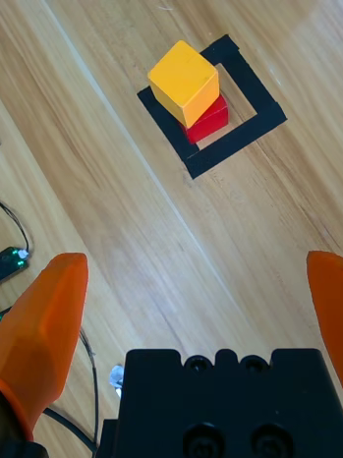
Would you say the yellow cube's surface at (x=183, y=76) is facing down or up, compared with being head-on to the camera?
Up
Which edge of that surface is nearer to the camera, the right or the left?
Right
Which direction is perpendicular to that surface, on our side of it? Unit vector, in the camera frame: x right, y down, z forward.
(-0.18, -0.13, -0.97)
